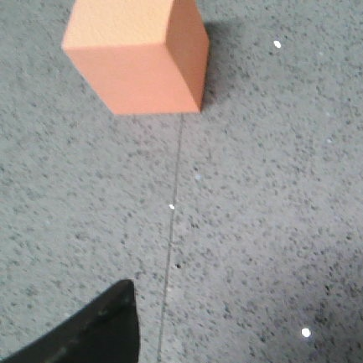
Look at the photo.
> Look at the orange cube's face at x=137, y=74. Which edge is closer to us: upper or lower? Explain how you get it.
Normal (right, down, forward): x=-0.13, y=0.90, z=-0.42
Result: the upper edge
